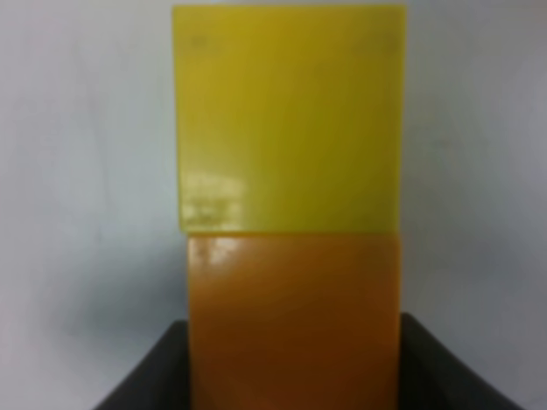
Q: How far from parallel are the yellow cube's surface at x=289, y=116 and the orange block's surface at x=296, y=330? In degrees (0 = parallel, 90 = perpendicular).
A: 3°
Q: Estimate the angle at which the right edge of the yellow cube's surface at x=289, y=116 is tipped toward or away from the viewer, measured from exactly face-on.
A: 0°
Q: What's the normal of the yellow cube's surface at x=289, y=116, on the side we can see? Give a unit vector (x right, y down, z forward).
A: (-0.02, 0.12, -0.99)
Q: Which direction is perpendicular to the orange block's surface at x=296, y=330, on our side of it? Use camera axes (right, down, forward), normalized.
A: (0.00, 0.07, -1.00)
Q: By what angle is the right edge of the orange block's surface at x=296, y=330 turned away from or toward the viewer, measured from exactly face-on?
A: Away by 2°
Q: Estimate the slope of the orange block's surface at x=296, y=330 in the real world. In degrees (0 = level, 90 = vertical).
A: 5°
